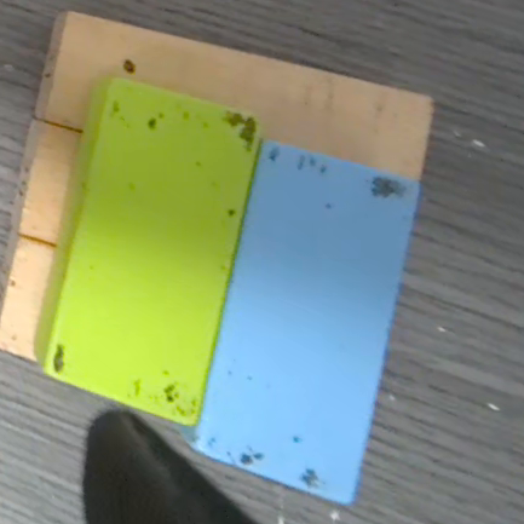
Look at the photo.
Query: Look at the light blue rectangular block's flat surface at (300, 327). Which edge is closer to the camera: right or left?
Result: the left edge
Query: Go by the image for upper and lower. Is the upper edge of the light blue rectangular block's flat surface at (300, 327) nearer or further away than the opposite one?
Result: nearer
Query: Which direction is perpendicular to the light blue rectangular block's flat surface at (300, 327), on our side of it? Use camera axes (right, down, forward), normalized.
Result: x=0.35, y=0.18, z=-0.92
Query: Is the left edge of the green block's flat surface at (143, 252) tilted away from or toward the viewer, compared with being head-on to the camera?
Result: toward the viewer
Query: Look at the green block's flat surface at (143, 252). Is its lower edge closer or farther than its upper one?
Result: farther
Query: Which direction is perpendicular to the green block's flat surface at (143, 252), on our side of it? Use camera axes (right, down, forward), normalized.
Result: x=0.26, y=0.16, z=-0.95
